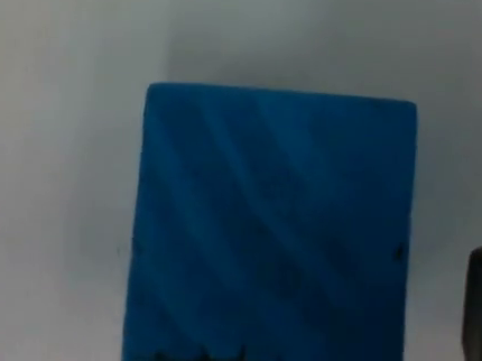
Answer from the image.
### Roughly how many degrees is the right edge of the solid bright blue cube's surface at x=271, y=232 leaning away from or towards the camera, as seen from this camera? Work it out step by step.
Normal (right, down, forward): (0.00, 0.00, -1.00)
Result: 3° away from the camera

